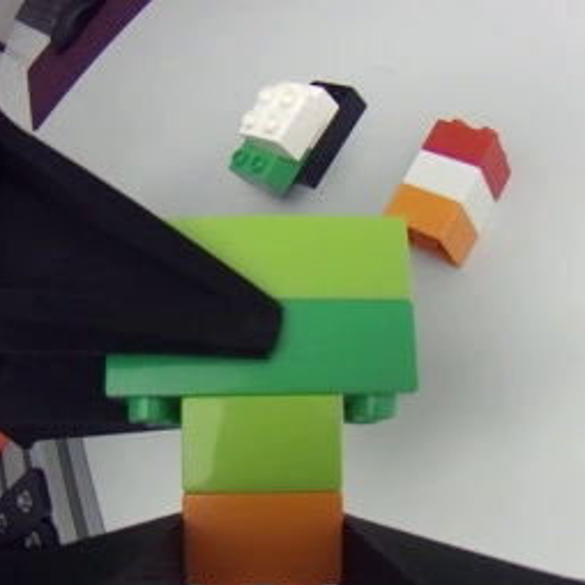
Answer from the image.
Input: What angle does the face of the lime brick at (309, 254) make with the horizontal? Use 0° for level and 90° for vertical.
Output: 35 degrees.
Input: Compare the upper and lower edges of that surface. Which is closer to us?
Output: Lower.
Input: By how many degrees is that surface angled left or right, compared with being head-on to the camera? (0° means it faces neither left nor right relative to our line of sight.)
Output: Right by 4 degrees.
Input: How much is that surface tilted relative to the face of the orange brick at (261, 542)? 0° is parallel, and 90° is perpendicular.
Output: 7 degrees.
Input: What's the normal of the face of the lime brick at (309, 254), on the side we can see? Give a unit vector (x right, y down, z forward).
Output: x=0.04, y=-0.30, z=-0.95
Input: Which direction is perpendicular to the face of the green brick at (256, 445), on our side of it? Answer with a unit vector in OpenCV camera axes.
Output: x=0.01, y=-0.27, z=-0.96
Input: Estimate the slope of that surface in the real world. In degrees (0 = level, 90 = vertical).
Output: 34 degrees.
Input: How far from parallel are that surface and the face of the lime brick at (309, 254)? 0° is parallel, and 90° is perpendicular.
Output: 2 degrees.
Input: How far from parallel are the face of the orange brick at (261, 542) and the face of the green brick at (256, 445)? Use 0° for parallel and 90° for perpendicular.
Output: 5 degrees.
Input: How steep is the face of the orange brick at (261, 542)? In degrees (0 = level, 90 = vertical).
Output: 34 degrees.
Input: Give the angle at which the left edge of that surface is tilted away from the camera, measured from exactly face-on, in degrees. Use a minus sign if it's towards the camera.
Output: 4
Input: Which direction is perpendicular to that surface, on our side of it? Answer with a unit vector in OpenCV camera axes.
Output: x=0.00, y=-0.18, z=-0.98
